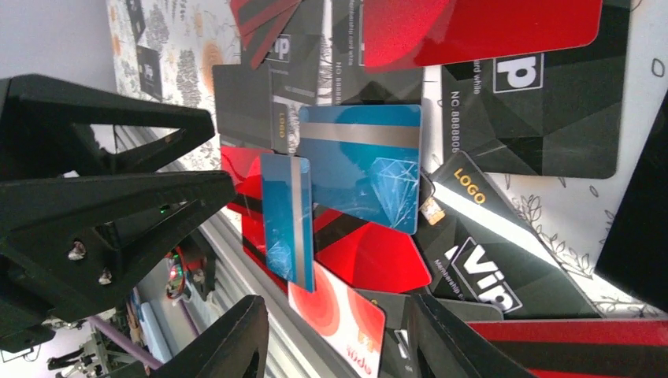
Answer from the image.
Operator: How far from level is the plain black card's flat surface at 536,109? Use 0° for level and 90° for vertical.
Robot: 1 degree
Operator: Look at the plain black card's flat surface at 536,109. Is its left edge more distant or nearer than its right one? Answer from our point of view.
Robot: more distant
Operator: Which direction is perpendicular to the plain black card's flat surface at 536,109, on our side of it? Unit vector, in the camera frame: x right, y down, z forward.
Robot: x=-0.74, y=0.19, z=-0.64
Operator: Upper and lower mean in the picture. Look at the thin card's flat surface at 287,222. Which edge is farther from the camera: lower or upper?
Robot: the lower edge
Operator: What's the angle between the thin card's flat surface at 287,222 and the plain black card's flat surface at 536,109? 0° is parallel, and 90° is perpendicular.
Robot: 3 degrees
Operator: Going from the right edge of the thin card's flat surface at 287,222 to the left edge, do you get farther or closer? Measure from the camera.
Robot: farther
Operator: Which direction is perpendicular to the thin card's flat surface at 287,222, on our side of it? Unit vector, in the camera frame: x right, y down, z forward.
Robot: x=-0.73, y=0.15, z=-0.66
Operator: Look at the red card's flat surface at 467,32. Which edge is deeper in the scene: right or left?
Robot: the left edge
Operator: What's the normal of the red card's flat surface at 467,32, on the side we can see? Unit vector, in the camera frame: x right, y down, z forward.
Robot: x=-0.74, y=0.18, z=-0.64
